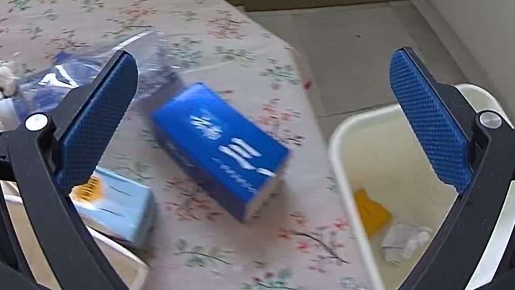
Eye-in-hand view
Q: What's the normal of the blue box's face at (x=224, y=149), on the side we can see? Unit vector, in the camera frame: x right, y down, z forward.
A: [0.05, -0.42, -0.91]
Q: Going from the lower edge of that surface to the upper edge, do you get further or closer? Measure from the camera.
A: Further.
